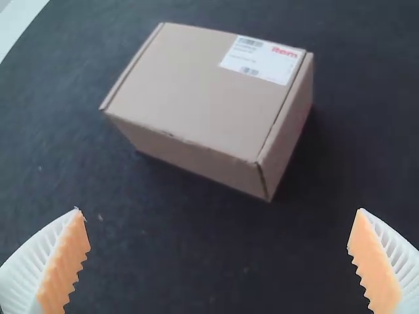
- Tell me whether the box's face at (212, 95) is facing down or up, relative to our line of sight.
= Up
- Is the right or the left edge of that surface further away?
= Left
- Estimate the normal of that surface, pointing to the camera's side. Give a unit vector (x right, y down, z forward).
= [-0.22, -0.43, -0.88]
